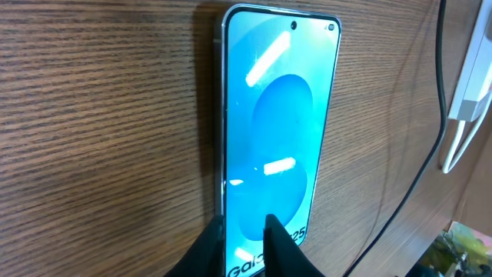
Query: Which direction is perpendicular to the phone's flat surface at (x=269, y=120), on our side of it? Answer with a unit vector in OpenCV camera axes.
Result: x=0.61, y=0.32, z=-0.73
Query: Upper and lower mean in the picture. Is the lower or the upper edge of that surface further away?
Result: The lower edge.
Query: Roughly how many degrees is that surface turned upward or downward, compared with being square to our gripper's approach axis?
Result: Upward by 3 degrees.
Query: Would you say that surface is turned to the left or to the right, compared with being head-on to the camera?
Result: To the right.
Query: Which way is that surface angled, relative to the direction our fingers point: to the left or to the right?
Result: To the right.
